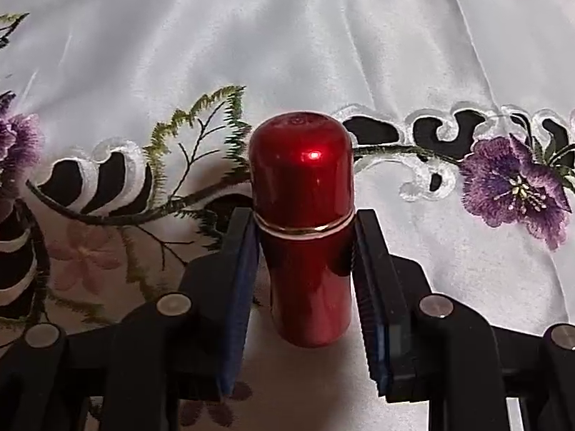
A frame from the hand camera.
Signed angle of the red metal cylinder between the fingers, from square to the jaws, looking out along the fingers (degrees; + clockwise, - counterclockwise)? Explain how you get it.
Ends: lower [317, 347]; upper [297, 111]
Axis, upper to lower (right, down, forward): x=0.09, y=0.86, z=0.50
Fingers: x=0.03, y=-0.48, z=0.87
Result: -5
